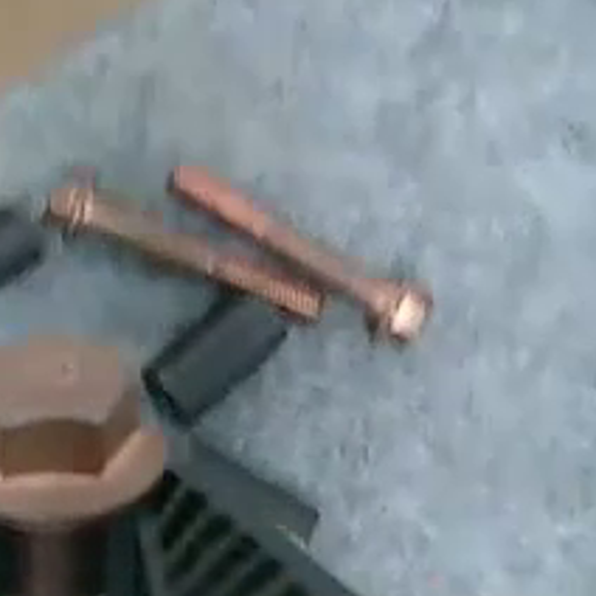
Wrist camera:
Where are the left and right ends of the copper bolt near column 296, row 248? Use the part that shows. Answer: column 174, row 171 and column 423, row 327
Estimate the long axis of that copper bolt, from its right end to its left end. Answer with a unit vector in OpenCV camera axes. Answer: (-0.83, -0.54, 0.14)
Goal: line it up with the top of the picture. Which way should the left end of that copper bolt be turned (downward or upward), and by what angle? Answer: Turn it 32 degrees down.
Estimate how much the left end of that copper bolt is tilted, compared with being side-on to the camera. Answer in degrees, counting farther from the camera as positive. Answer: 9
